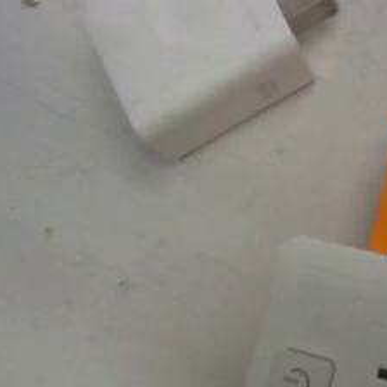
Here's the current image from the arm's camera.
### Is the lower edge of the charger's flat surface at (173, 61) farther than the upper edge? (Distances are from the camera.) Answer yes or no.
No

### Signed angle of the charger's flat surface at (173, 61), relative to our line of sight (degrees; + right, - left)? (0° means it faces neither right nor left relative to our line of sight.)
-24

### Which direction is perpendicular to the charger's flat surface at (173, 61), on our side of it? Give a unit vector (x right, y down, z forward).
[-0.37, -0.19, -0.91]

